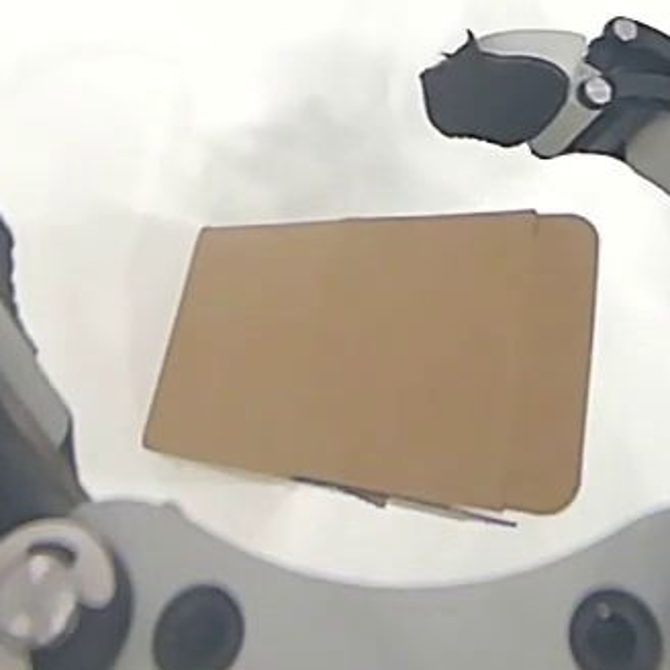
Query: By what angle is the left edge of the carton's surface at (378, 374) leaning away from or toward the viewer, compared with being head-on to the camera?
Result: 45° away.
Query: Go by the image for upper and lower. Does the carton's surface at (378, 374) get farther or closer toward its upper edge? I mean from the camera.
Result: Farther.
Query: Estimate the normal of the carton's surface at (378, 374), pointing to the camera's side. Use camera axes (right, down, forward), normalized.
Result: (-0.73, -0.19, -0.66)
